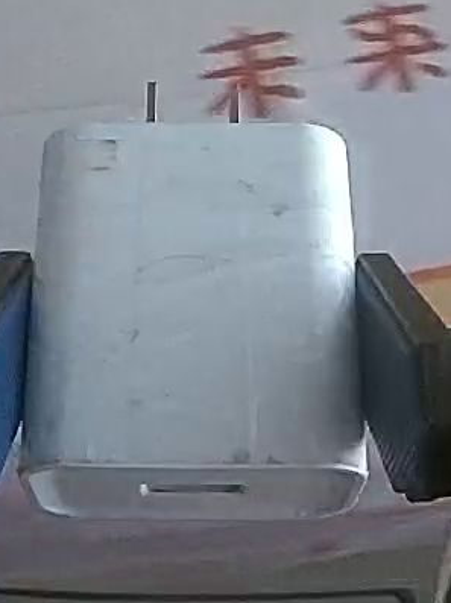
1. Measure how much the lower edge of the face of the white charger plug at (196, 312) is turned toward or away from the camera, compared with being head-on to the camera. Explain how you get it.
Normal (right, down, forward): (0.07, -0.41, -0.91)
Result: Toward by 23 degrees.
